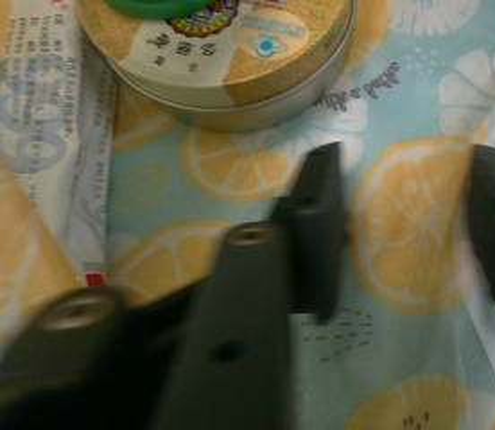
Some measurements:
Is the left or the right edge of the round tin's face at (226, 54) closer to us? Right
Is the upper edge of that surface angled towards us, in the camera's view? No
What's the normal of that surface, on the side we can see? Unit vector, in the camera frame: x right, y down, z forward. (-0.27, -0.25, -0.93)
